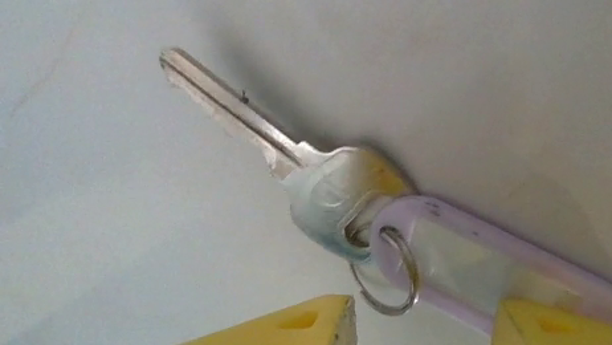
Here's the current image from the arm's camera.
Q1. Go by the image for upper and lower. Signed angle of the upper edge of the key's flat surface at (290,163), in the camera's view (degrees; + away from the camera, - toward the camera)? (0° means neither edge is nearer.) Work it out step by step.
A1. Normal (right, down, forward): [-0.52, 0.29, -0.80]
Result: -19

